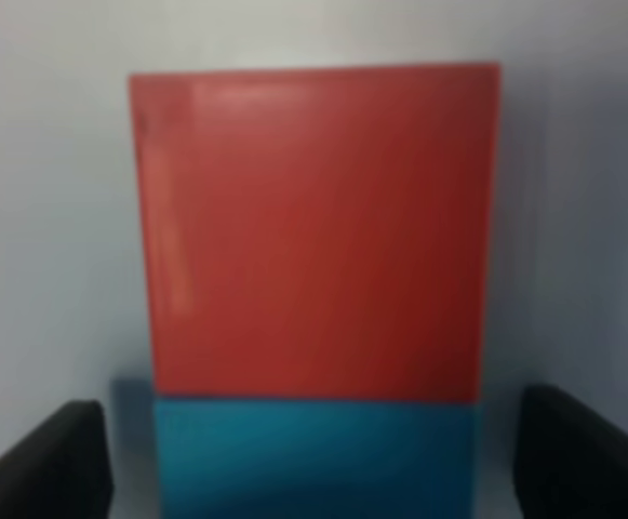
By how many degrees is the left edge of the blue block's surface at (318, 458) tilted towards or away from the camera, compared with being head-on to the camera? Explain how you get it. Normal (right, down, forward): x=-0.03, y=0.27, z=-0.96
Result: 2 degrees away
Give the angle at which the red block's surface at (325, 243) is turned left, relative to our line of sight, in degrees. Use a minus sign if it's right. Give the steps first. Normal (right, down, forward): x=-0.03, y=0.29, z=-0.96
Result: 1
